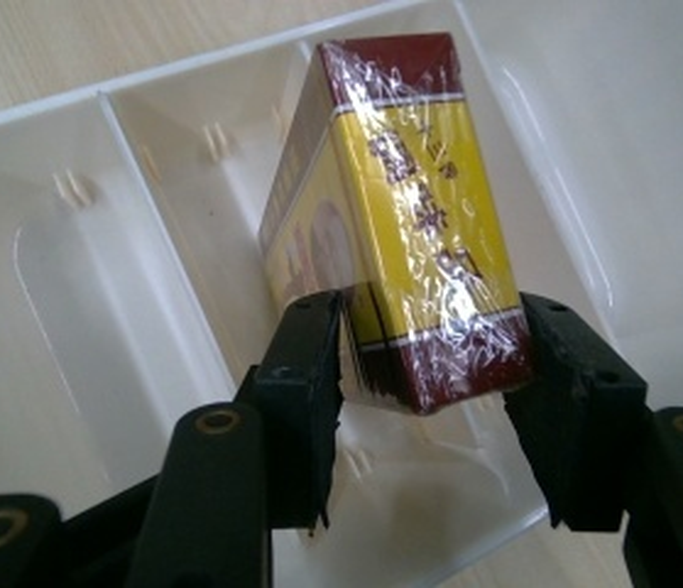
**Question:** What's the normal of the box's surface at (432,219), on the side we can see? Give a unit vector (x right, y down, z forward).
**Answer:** x=0.17, y=-0.10, z=-0.98

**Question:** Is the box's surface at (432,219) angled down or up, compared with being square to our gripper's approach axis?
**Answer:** Up

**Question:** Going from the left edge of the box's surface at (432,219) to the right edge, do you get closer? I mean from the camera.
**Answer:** No

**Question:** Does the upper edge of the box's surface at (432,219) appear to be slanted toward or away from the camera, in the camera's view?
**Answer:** Away

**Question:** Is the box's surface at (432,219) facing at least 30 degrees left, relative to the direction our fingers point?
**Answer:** No

